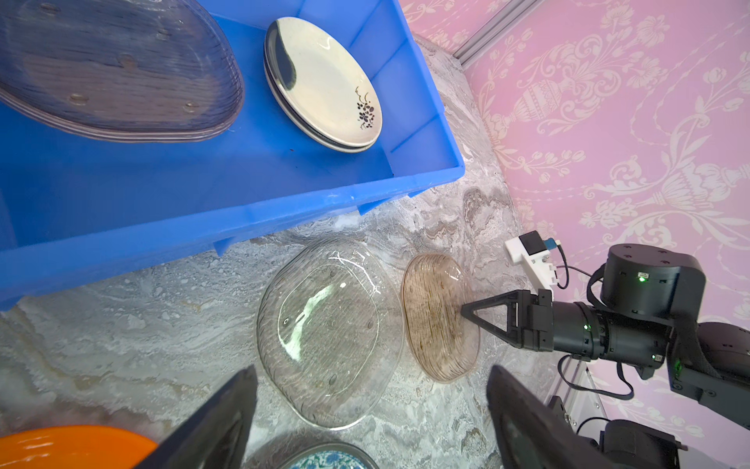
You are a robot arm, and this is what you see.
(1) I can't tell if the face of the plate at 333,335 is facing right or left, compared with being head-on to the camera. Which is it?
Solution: Right
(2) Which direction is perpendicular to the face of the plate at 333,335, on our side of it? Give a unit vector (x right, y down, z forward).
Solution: x=0.62, y=-0.29, z=-0.73
